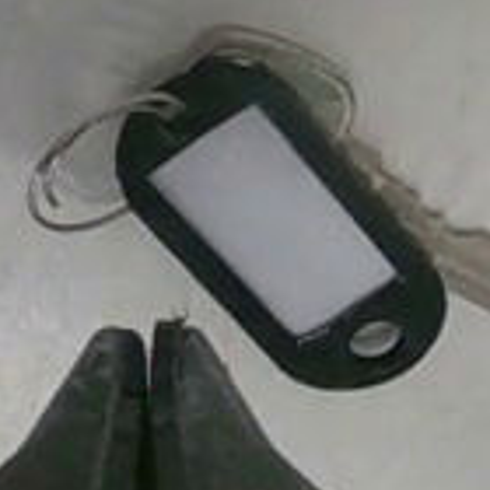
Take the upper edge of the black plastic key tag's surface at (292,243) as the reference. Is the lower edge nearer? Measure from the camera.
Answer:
No
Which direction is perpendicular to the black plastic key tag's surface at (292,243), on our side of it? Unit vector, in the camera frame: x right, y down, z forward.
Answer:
(0.14, 0.57, -0.81)
